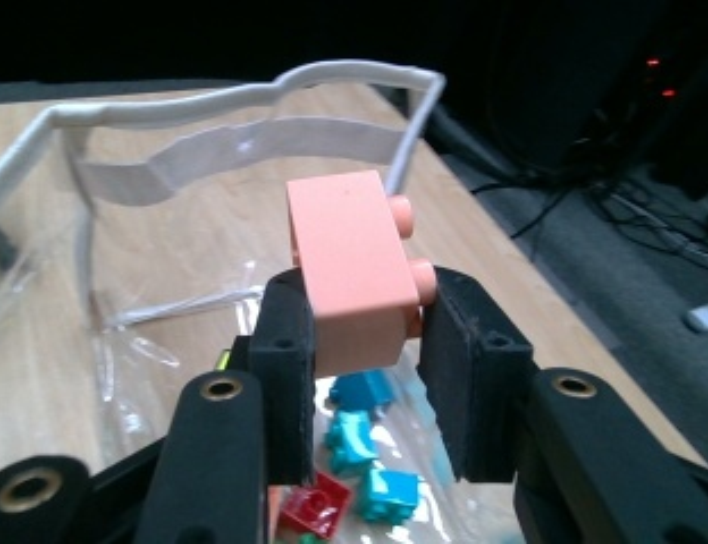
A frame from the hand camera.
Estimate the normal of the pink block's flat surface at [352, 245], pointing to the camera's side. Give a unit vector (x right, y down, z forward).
[0.04, -0.46, -0.89]
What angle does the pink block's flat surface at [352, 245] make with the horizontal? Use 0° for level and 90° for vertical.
18°
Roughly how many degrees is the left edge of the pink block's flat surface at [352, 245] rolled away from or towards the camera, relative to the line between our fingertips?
1° away
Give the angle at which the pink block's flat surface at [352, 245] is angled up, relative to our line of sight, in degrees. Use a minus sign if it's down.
31
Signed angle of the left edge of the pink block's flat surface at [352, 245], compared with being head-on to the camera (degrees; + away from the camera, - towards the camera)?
-2
